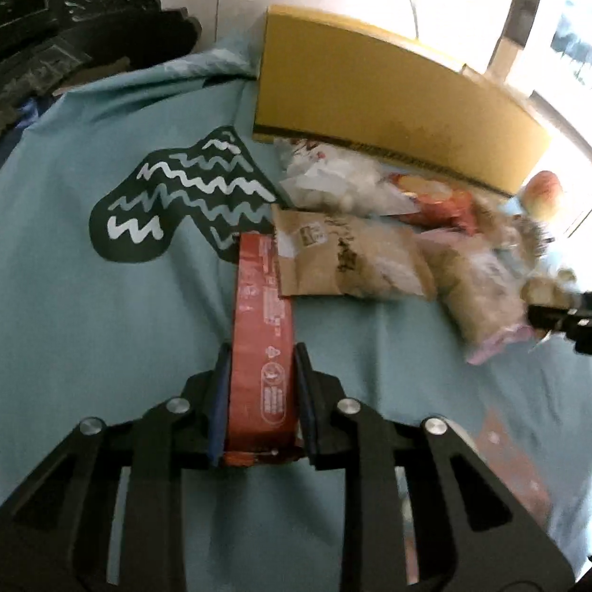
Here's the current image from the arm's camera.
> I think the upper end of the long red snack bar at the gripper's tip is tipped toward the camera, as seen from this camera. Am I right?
No
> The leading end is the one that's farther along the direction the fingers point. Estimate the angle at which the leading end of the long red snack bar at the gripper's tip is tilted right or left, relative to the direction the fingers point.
3 degrees left
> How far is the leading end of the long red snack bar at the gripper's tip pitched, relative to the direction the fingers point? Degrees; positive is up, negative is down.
32
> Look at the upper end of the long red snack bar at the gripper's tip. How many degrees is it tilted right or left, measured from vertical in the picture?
3 degrees left
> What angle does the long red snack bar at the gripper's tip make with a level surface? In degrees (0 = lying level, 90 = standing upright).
11 degrees
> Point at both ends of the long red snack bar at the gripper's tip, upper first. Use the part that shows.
(256, 233) and (268, 465)
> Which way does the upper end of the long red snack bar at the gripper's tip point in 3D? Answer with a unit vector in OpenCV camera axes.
x=-0.12, y=-0.78, z=0.62
